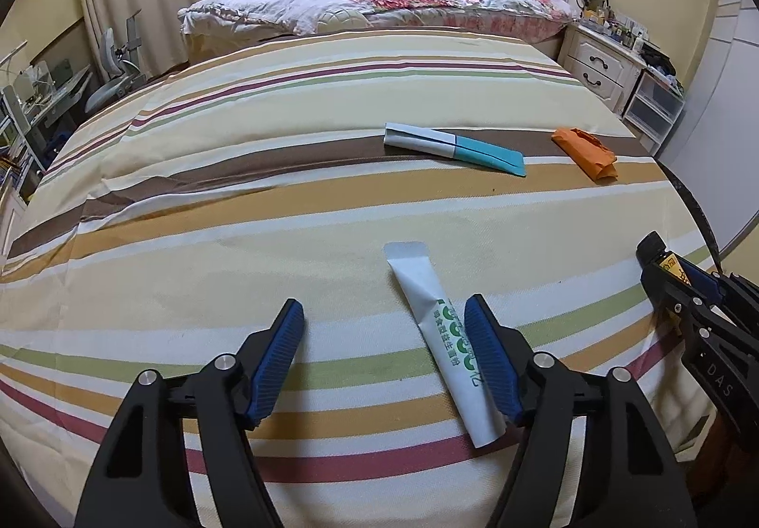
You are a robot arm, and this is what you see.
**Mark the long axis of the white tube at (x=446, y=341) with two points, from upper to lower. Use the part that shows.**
(x=399, y=237) and (x=491, y=444)

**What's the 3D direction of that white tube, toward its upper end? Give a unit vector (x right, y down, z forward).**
(-0.33, -0.83, 0.45)

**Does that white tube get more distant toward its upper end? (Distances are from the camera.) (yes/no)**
yes

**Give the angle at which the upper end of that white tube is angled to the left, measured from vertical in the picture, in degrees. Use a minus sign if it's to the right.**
24

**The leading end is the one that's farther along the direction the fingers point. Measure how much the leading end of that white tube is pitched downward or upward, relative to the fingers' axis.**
up by 40 deg

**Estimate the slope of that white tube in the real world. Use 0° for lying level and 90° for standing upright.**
1 deg

